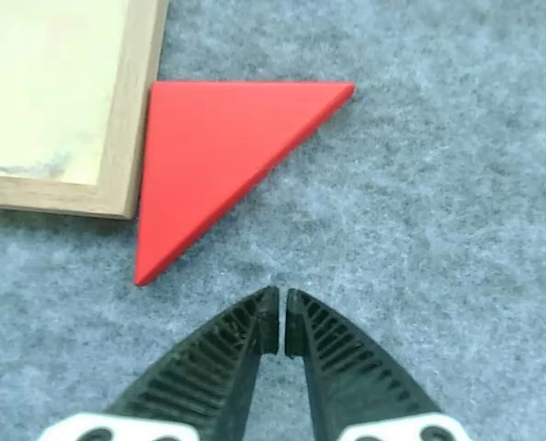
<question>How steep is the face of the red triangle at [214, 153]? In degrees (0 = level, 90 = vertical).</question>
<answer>3°</answer>
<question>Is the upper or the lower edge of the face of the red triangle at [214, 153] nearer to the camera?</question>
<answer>Lower</answer>
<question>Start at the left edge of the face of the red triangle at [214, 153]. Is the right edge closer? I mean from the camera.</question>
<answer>Yes</answer>
